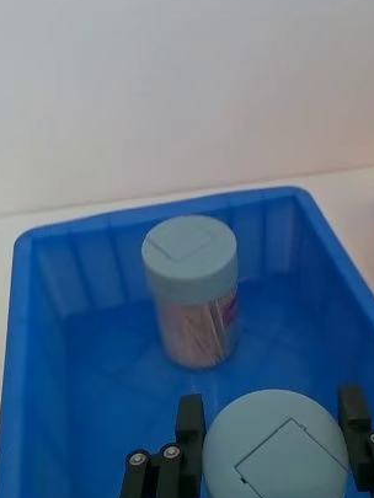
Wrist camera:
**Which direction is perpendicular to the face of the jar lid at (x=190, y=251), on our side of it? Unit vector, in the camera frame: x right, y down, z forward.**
[-0.04, -0.72, -0.69]

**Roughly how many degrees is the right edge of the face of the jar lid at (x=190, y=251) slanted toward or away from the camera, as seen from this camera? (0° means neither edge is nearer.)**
Toward by 3°.

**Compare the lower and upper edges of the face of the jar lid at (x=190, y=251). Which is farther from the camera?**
Upper.

